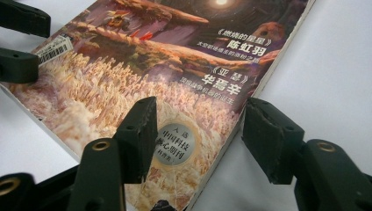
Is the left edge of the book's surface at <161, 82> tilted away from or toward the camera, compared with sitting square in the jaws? away from the camera
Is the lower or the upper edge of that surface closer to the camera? the lower edge
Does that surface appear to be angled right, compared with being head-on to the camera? no
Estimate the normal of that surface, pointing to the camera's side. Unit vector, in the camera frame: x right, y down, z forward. (-0.17, -0.47, -0.86)
